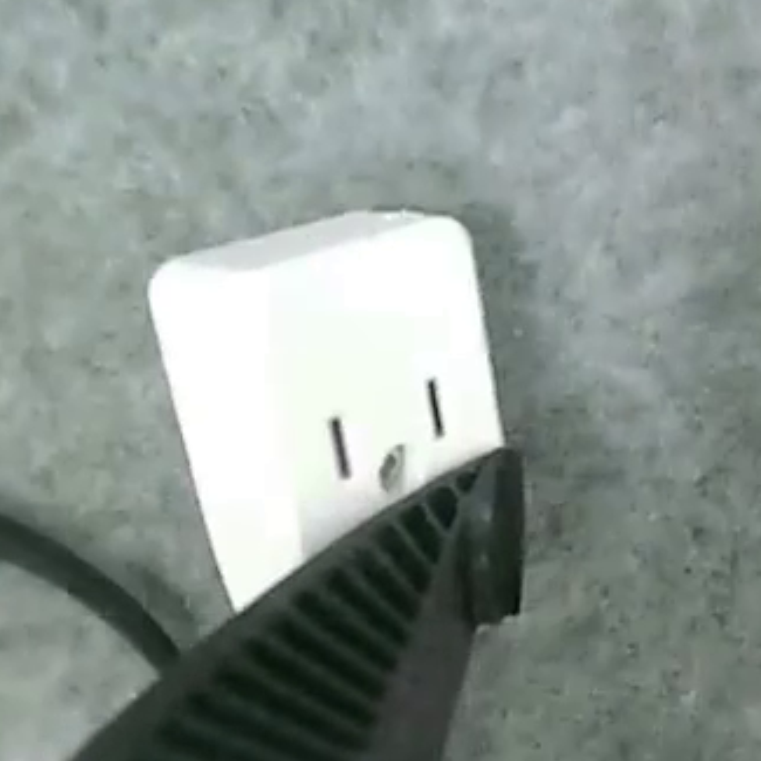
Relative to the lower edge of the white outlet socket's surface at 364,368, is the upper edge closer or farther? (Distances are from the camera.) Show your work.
Normal (right, down, forward): x=0.58, y=0.19, z=-0.80
Result: closer
